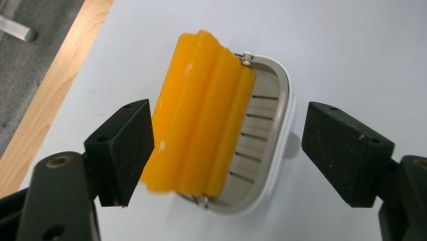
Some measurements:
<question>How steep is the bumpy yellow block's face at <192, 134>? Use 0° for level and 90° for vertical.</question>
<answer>43 degrees</answer>
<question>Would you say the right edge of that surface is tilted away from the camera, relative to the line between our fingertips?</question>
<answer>yes</answer>
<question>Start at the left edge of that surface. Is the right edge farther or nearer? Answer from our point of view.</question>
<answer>farther</answer>
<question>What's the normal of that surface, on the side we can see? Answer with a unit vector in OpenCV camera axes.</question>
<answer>x=0.53, y=0.08, z=-0.84</answer>
